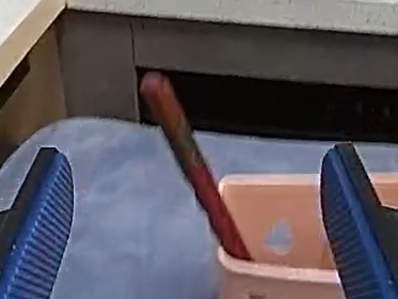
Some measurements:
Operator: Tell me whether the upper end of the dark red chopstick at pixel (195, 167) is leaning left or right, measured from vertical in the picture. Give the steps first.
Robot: Ends: upper (148, 72); lower (242, 262)
Result: Left
